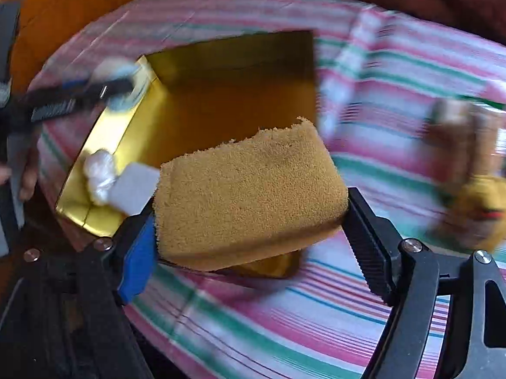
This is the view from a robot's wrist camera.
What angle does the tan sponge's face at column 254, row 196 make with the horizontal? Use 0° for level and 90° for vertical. 8°
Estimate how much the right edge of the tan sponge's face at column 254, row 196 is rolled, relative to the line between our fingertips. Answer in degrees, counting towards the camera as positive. 6
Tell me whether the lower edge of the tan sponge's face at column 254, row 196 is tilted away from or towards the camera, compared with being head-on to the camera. towards the camera
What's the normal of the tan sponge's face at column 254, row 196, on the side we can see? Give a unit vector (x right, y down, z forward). (-0.11, -0.41, -0.91)
